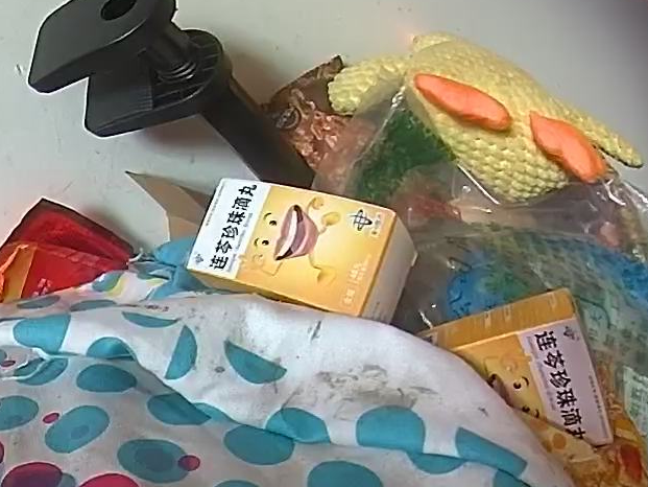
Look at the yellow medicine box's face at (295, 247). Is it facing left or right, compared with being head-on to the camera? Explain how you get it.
Normal (right, down, forward): (-0.35, -0.52, -0.78)
Result: Left.
